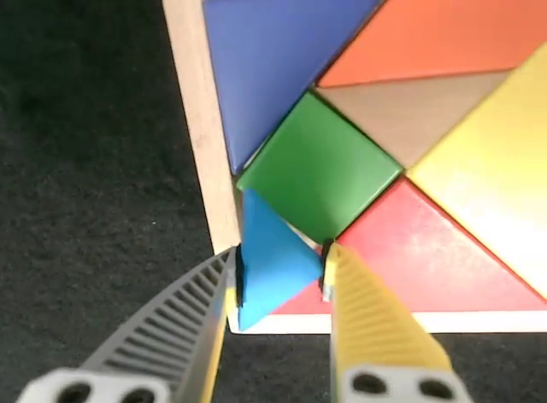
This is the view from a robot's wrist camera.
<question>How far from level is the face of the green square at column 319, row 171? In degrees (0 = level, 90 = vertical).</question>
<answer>1 degree</answer>
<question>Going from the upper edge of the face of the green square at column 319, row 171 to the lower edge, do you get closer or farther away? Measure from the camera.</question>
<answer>farther away</answer>
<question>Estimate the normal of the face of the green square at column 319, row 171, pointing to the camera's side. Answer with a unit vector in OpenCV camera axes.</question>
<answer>(-0.12, 0.44, -0.89)</answer>
